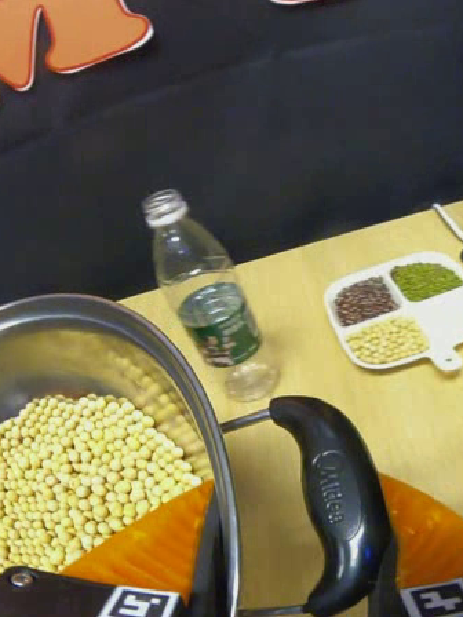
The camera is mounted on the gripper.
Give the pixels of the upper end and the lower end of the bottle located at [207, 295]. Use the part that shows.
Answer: [157, 192] and [262, 397]
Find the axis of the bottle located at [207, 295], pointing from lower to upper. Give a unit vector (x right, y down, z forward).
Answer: x=-0.35, y=-0.82, z=-0.45
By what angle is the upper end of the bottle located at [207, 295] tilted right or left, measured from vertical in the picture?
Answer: left by 27°
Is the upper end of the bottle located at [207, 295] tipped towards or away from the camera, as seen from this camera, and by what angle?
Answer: towards by 26°
